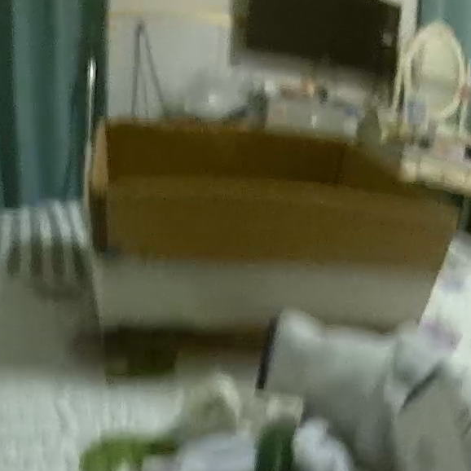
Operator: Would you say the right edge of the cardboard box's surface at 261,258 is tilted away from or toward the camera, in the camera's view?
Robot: away
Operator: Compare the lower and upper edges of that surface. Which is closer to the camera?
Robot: upper
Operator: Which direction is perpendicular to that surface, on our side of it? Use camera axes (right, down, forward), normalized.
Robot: [0.24, 0.38, -0.89]
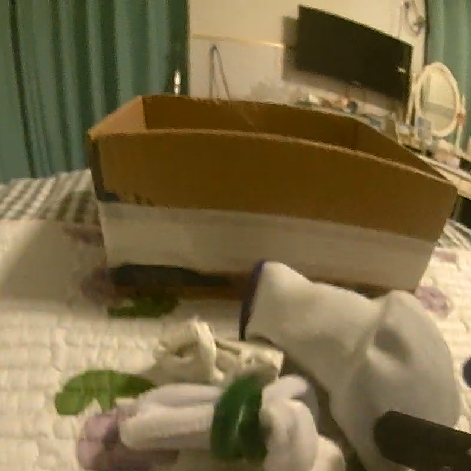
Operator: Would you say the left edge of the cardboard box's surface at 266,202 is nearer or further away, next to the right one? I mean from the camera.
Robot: nearer
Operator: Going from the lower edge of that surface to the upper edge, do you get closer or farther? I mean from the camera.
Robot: closer
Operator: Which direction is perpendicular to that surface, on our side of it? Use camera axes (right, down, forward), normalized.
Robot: [0.09, 0.45, -0.89]
